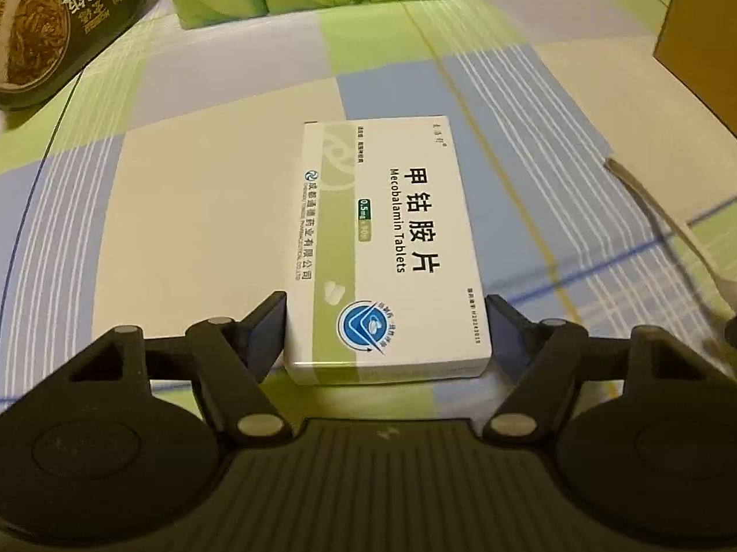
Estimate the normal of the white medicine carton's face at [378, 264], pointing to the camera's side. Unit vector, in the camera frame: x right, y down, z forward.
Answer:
(-0.06, -0.45, -0.89)
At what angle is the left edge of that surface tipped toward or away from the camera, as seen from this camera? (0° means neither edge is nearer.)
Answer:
3 degrees away
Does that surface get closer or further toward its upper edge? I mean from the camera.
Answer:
further
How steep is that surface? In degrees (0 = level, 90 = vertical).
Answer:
1 degree
